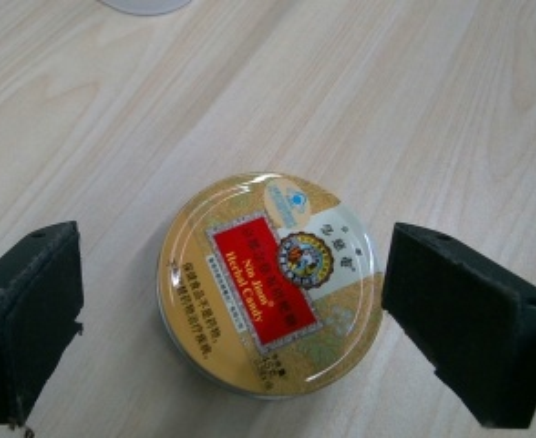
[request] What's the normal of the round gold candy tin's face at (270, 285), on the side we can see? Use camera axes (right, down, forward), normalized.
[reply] x=0.19, y=-0.38, z=-0.91
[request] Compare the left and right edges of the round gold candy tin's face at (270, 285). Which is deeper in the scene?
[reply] the right edge
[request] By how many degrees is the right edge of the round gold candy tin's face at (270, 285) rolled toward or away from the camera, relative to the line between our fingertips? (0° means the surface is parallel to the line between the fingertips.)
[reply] 2 degrees away from the camera
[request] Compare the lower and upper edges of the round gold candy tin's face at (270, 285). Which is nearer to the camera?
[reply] the lower edge
